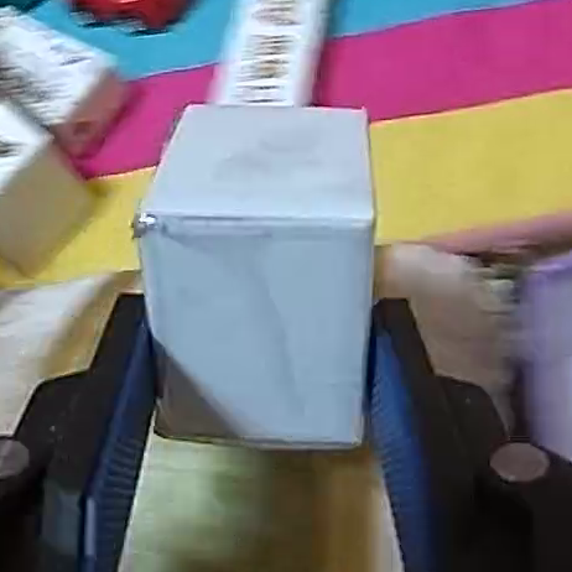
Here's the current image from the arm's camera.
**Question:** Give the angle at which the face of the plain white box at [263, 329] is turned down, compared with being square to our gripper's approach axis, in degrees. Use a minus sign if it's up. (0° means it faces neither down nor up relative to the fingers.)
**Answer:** 4

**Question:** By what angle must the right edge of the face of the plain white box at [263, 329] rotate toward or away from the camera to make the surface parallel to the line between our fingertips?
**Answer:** turn it away from the camera by 3 degrees

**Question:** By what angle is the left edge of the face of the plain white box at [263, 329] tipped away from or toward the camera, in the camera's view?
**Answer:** away by 3 degrees

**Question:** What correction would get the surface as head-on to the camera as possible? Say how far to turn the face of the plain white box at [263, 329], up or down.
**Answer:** turn it up by 35 degrees

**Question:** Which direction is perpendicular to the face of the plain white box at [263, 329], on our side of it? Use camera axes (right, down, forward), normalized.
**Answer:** x=-0.02, y=0.52, z=-0.86

